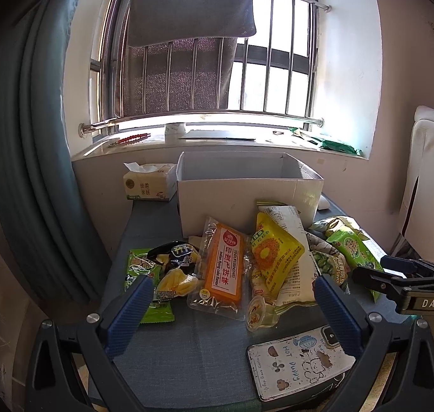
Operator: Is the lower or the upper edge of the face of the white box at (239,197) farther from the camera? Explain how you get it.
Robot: Normal (right, down, forward): (0.12, 0.48, -0.87)
Result: the lower edge
